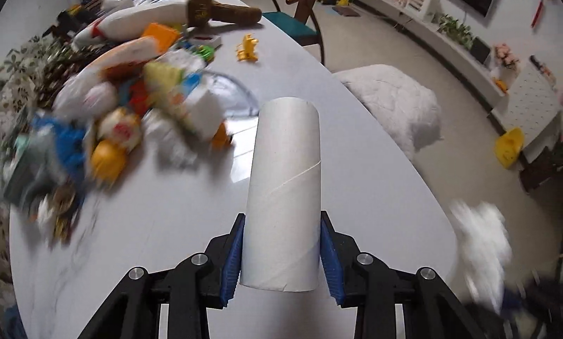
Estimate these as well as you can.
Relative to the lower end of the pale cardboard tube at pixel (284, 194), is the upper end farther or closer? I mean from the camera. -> farther
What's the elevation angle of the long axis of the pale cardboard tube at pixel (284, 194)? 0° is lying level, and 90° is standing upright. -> 4 degrees
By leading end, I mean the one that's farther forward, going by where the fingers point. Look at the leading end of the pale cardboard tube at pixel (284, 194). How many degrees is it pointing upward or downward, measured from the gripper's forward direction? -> upward by 50 degrees
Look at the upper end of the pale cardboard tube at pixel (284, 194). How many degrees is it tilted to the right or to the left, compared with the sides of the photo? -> to the right by 2 degrees
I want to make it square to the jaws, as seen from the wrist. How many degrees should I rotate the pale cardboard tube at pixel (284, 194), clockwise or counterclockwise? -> turn it counterclockwise by 3 degrees
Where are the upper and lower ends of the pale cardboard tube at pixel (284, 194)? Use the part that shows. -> (288, 97) and (280, 290)
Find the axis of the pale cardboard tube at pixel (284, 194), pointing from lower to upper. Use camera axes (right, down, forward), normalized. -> (0.04, -0.91, 0.41)
